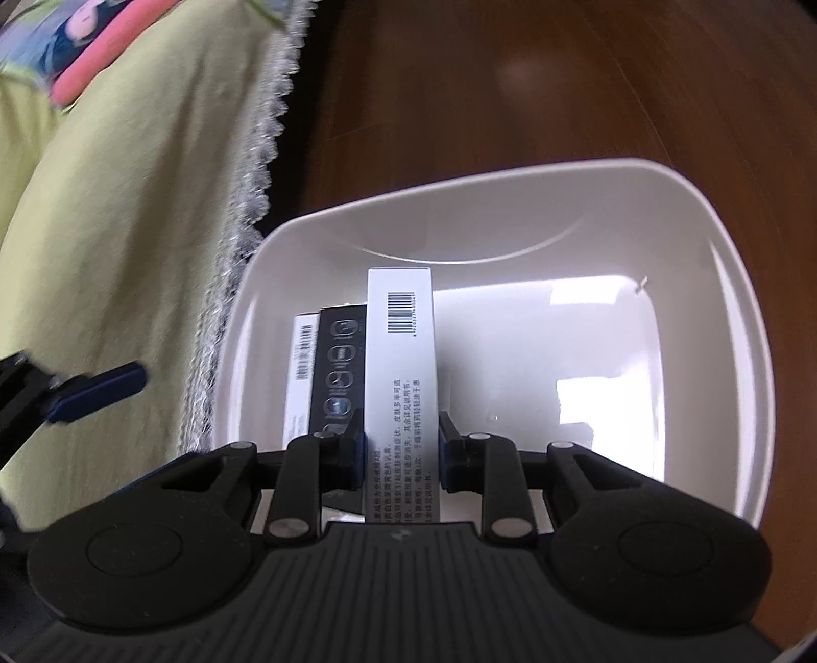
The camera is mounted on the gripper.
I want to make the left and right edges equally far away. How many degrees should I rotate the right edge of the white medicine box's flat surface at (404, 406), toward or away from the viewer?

Turn it toward the viewer by 1°

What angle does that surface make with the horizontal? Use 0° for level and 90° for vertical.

24°

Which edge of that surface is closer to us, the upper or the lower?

Lower

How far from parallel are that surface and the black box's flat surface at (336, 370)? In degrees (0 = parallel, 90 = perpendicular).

24°

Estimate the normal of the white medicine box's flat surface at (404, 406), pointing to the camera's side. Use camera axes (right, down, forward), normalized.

[0.03, -0.35, -0.94]

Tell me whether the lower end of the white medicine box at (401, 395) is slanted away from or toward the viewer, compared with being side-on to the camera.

Toward

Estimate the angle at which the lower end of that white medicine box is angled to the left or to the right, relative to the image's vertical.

Right by 1°

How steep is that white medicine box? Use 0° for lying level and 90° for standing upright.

2°

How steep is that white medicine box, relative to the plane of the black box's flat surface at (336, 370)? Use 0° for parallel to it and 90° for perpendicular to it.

2°

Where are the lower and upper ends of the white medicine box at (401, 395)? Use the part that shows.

(402, 522) and (400, 267)

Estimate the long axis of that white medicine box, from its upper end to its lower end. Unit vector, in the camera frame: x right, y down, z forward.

[0.02, 0.94, -0.35]

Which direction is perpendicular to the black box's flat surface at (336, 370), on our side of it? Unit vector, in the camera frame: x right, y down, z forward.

[-0.38, -0.27, -0.88]

